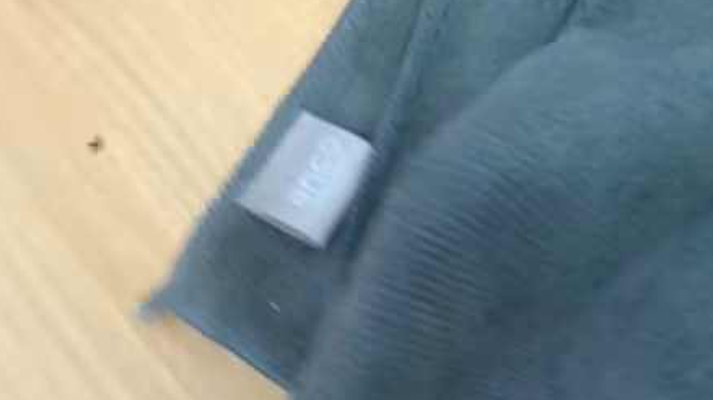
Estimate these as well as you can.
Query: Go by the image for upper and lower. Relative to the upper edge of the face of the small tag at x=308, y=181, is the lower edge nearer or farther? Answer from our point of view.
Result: Nearer.
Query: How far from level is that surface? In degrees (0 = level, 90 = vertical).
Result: 5 degrees.
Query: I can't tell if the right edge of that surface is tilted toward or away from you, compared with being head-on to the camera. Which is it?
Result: Toward me.
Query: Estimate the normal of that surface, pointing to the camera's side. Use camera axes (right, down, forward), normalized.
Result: (-0.14, -0.44, -0.89)
